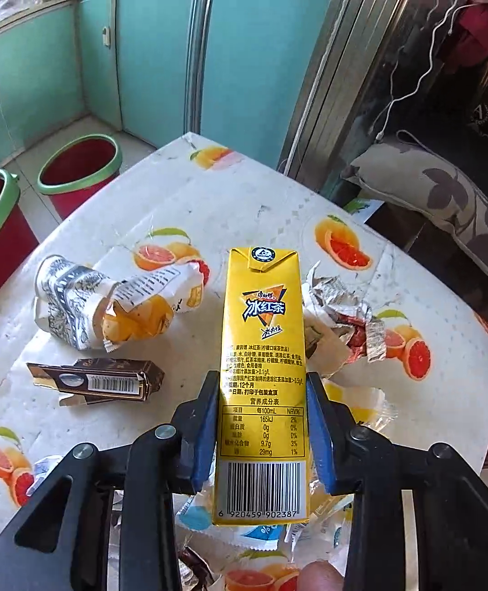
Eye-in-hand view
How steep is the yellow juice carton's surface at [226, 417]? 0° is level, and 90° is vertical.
9°
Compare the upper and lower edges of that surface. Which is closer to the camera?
The lower edge
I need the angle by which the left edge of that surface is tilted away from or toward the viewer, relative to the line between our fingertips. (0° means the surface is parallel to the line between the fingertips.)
Toward the viewer by 7°
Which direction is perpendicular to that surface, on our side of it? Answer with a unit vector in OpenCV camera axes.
x=0.08, y=-0.58, z=-0.81
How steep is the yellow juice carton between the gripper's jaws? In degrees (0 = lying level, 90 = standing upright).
9°
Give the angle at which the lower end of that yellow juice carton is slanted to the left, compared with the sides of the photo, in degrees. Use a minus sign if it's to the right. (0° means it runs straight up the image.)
0
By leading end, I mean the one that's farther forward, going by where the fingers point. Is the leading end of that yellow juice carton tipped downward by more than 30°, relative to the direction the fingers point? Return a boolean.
False
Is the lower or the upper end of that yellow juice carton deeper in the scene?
The upper end
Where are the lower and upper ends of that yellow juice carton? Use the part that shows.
[261, 526] and [261, 246]
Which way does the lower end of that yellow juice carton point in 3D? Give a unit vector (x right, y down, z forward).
x=-0.04, y=0.81, z=-0.58
